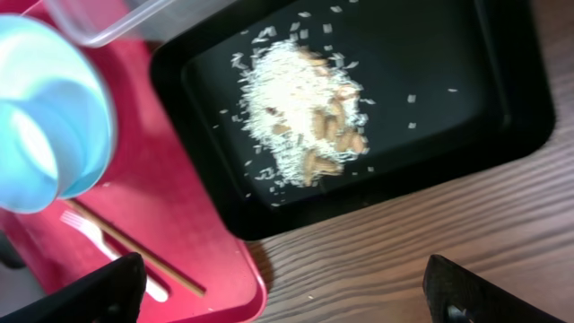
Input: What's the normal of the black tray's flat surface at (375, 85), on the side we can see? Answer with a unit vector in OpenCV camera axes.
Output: x=-0.17, y=0.30, z=-0.94
